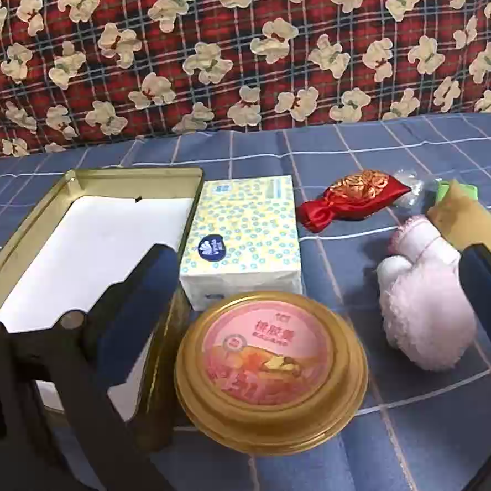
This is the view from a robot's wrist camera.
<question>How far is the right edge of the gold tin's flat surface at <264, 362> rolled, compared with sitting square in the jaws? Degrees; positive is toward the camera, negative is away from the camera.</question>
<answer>0</answer>
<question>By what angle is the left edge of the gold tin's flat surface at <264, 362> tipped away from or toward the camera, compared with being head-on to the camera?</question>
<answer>Away from the camera by 6°.</answer>
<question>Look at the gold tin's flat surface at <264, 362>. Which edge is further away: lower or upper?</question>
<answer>The upper edge.</answer>
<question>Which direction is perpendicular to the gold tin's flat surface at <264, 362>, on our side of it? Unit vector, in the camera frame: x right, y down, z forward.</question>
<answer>(-0.10, -0.75, -0.66)</answer>
